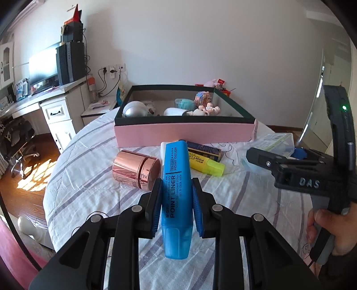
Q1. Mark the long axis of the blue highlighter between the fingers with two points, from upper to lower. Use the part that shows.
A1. [175, 140] and [177, 259]

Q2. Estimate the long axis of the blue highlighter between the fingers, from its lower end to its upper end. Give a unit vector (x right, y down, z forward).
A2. [-0.03, -0.84, 0.54]

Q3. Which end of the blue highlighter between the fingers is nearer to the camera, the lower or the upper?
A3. the lower end

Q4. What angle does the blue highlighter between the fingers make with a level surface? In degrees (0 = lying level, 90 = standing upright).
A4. 19°

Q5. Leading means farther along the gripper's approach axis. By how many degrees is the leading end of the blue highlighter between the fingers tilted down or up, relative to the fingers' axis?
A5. 43° up

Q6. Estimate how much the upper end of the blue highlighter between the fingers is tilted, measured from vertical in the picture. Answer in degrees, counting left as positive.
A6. 1

